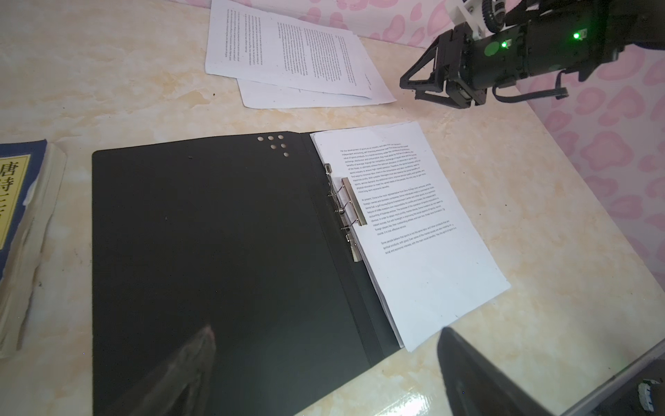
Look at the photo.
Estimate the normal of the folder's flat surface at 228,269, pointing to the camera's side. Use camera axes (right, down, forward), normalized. x=0.30, y=-0.44, z=-0.85
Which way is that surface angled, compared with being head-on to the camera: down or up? up
